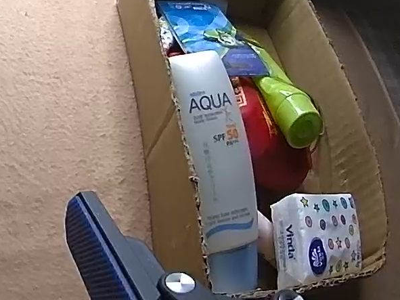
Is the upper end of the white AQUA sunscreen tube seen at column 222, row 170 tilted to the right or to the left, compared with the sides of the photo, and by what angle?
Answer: 10 degrees left
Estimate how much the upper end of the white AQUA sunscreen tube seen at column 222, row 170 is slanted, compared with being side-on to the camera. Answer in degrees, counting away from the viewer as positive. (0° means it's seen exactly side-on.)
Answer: 2
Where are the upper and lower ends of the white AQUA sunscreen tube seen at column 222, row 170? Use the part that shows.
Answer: column 193, row 49 and column 235, row 294
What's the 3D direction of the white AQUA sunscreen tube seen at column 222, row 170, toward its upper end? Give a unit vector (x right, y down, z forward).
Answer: x=-0.22, y=-0.97, z=0.09
